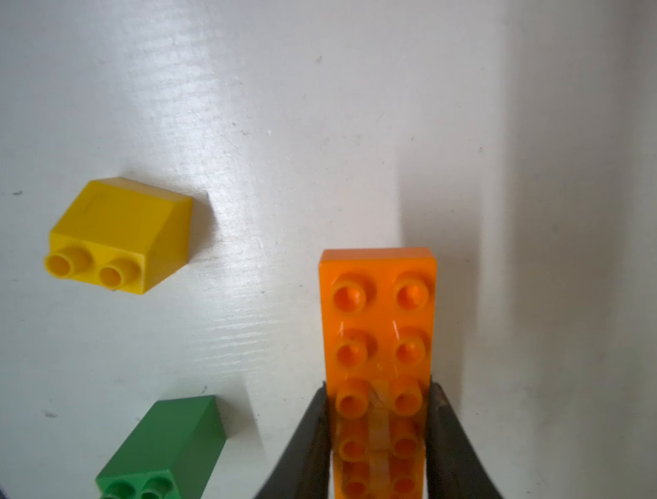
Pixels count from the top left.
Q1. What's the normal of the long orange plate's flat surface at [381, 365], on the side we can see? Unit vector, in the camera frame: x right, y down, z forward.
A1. x=-0.13, y=0.26, z=-0.96

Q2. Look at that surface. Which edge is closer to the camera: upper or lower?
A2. the upper edge

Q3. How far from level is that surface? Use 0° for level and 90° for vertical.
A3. 7°

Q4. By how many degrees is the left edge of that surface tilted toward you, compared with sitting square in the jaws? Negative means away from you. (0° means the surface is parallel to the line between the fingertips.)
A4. 1

